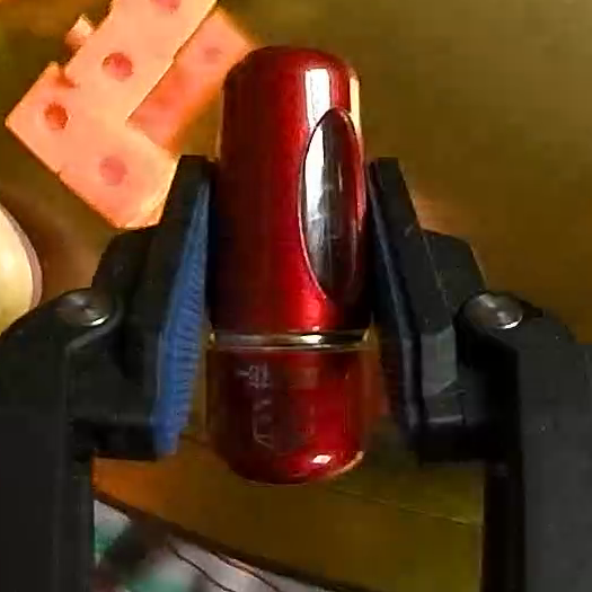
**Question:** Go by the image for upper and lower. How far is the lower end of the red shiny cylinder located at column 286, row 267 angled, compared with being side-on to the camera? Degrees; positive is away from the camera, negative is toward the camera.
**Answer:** -3

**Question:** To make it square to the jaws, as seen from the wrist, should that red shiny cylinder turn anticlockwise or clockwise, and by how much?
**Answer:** turn it anticlockwise by 1 degree

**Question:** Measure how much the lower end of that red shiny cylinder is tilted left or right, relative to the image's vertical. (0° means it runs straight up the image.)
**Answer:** left by 1 degree

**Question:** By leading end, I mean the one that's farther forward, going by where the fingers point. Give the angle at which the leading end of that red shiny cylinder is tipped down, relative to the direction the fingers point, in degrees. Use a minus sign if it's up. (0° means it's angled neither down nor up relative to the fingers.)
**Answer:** -50

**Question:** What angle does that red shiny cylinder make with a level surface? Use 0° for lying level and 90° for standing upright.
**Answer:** 1 degree

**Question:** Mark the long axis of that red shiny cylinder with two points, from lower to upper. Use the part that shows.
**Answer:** column 283, row 483 and column 288, row 47

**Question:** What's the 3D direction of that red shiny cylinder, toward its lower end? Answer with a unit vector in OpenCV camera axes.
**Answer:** x=-0.01, y=1.00, z=-0.01

